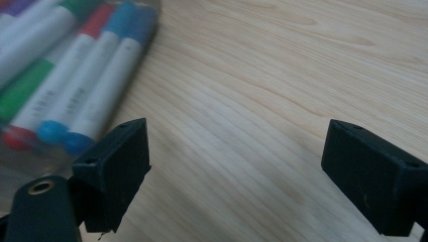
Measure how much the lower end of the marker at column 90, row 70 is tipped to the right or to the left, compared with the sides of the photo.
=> 31° left
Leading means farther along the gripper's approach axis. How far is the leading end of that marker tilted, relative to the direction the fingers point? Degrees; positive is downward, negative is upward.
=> -38
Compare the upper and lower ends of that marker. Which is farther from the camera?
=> upper
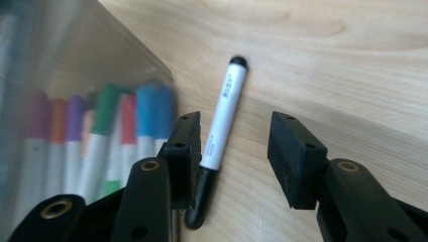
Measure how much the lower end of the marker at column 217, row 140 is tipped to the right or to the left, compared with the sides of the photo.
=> 14° left
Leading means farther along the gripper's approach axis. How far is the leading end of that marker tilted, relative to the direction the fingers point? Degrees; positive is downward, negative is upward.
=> -68
